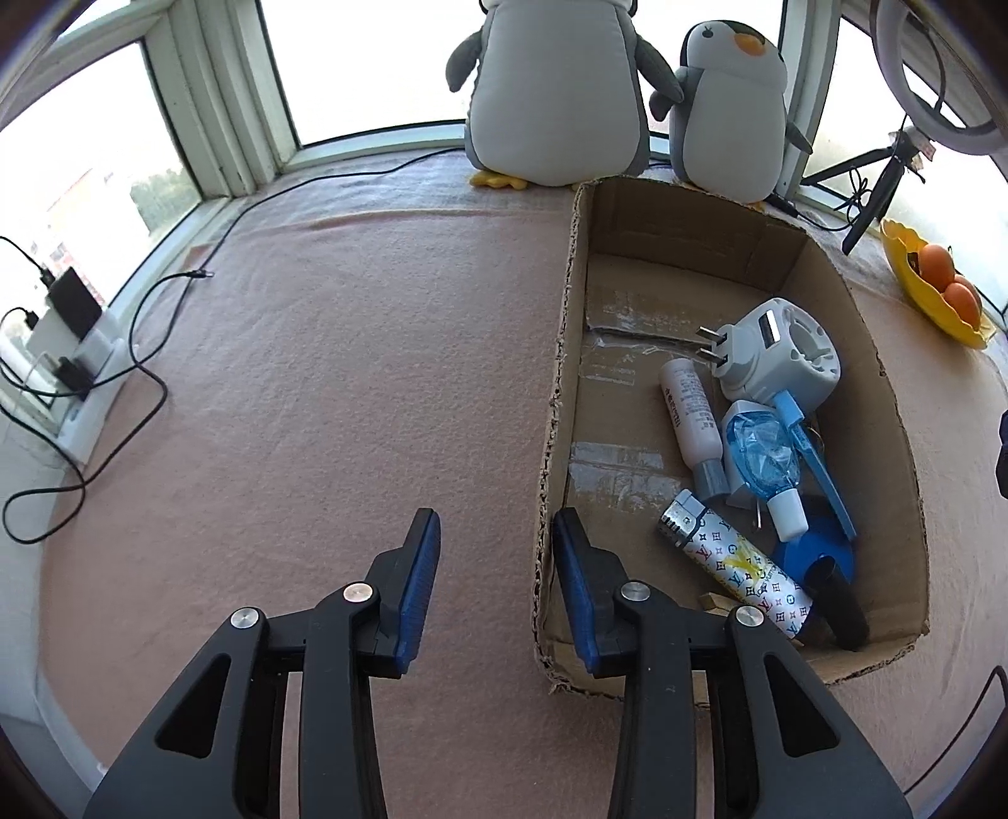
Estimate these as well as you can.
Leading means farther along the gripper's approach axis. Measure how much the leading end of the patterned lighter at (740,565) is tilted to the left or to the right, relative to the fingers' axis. Left by 42°.
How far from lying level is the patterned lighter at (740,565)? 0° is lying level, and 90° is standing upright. 11°.
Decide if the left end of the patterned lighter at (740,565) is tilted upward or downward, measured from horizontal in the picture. Up.
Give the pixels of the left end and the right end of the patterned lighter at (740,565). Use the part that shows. (667,506) and (809,623)
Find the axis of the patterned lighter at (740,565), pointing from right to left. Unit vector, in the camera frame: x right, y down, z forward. (-0.64, -0.52, 0.57)
